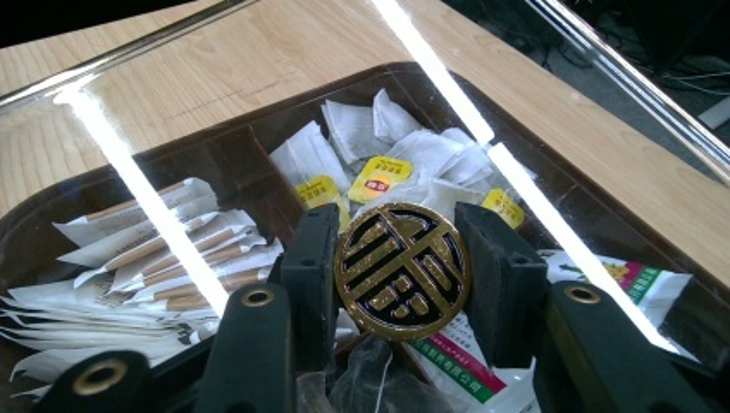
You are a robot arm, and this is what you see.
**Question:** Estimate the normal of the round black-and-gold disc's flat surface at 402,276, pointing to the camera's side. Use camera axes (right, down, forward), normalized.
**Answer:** [-0.03, -0.40, -0.92]

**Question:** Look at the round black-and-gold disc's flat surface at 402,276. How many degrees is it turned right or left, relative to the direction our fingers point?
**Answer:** 3° left

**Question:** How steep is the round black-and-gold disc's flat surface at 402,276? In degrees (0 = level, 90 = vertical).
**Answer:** 13°

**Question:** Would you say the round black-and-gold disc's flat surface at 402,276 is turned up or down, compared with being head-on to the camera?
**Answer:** Up

